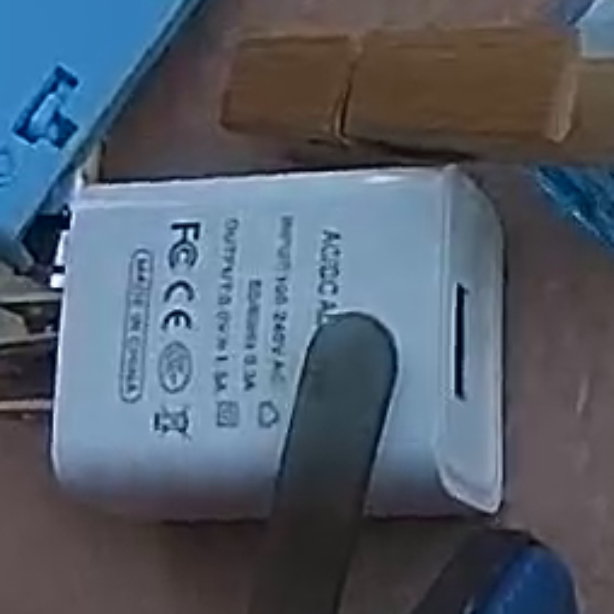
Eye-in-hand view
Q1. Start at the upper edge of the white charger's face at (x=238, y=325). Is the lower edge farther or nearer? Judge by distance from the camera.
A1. nearer

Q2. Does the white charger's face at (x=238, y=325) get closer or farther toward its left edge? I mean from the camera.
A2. farther

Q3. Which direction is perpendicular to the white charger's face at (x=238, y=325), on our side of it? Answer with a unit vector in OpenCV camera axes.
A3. [-0.39, -0.26, -0.89]

